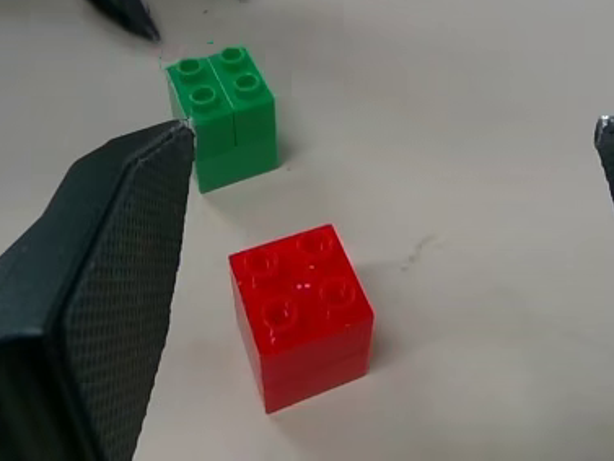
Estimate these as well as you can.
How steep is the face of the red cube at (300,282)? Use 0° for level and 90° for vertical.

5 degrees

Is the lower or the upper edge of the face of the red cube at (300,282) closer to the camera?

the lower edge

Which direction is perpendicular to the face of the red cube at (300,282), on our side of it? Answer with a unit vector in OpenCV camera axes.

(-0.07, -0.54, -0.84)

